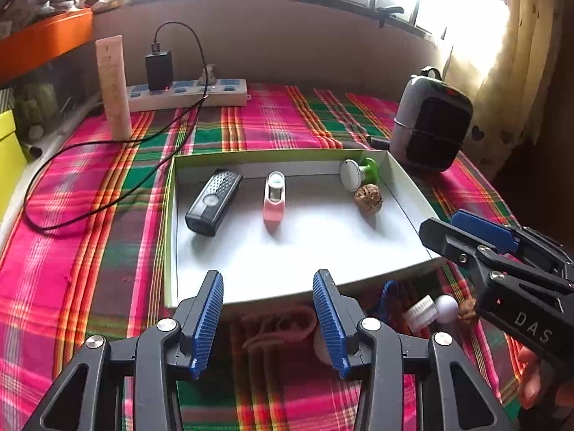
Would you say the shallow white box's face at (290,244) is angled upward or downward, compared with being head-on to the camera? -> up
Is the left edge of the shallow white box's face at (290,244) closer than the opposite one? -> yes
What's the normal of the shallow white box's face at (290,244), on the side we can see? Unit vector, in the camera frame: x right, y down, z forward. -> (0.17, -0.64, -0.75)
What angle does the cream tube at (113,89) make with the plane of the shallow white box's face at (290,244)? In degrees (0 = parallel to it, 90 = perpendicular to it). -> 83 degrees
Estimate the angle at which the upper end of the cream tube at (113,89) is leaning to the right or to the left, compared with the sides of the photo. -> left by 8 degrees
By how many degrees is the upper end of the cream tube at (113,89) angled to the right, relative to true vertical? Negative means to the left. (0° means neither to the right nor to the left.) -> 1
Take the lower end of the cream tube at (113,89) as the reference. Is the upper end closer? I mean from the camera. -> yes
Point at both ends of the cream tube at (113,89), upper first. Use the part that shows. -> (108,37) and (123,140)
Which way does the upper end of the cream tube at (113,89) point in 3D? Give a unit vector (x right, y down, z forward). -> (0.13, -0.72, -0.68)
